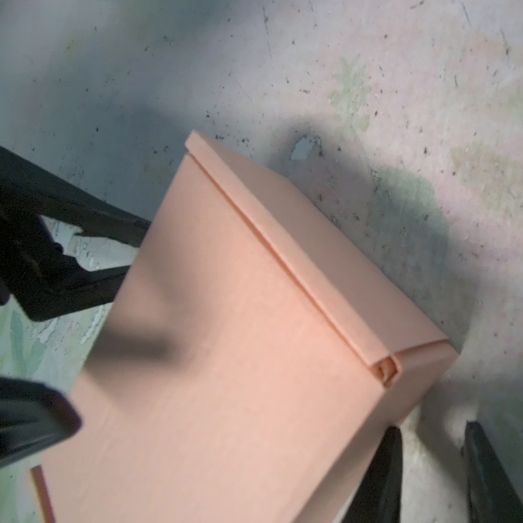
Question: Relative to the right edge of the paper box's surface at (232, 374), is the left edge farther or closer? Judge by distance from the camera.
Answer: Farther

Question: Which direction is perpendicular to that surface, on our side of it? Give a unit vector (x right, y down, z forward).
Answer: (-0.78, -0.09, -0.62)

